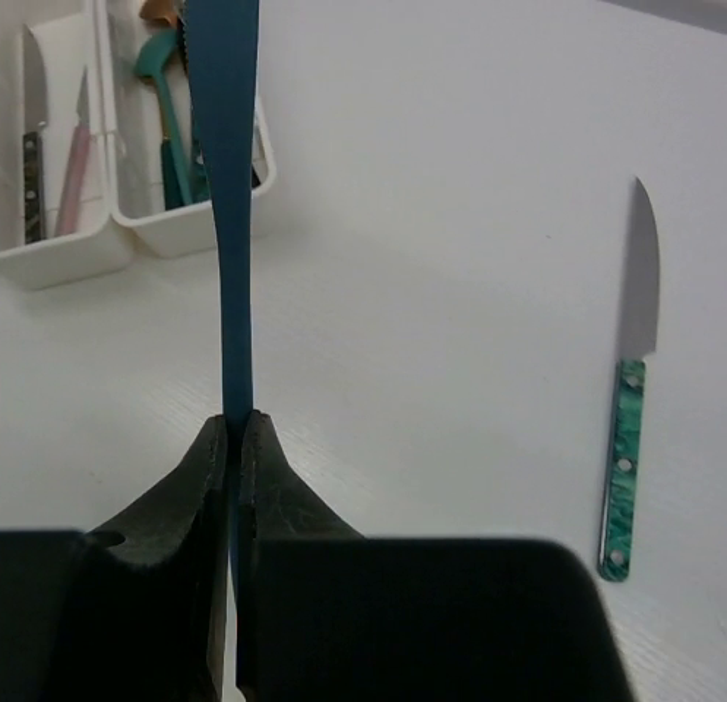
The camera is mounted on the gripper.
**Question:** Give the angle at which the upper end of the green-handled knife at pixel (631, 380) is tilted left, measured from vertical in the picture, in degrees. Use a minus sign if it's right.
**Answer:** -5

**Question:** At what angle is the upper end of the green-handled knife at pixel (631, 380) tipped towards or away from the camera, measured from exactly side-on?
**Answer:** 25° away from the camera

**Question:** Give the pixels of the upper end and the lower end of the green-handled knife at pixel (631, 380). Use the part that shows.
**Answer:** (648, 178) and (612, 581)

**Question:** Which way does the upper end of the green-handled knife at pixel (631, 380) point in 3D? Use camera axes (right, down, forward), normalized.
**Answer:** (0.23, -0.90, 0.37)

